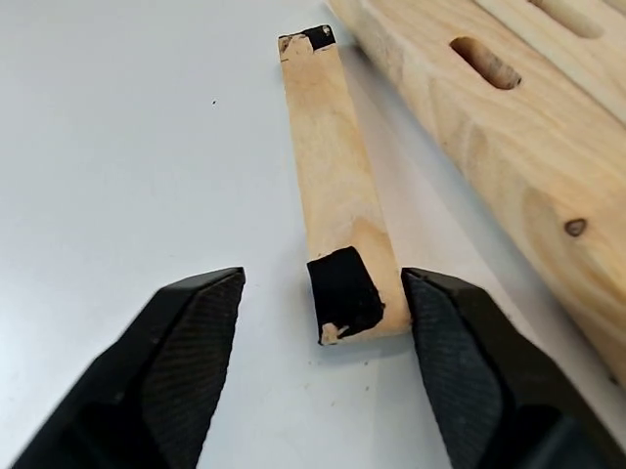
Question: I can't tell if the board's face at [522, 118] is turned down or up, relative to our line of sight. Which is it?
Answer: up

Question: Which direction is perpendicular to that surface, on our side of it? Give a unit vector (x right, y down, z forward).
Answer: [-0.18, -0.49, -0.85]

